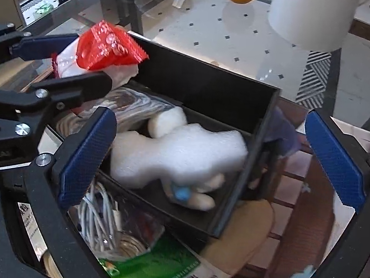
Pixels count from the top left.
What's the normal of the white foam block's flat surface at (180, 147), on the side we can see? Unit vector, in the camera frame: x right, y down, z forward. [-0.01, -0.40, -0.91]
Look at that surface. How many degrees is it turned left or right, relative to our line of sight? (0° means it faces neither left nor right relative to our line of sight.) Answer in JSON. {"direction": "left", "degrees": 2}
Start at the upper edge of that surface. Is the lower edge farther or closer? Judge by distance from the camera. Closer.
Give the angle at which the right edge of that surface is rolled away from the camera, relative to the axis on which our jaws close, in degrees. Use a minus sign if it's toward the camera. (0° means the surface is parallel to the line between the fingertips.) 4
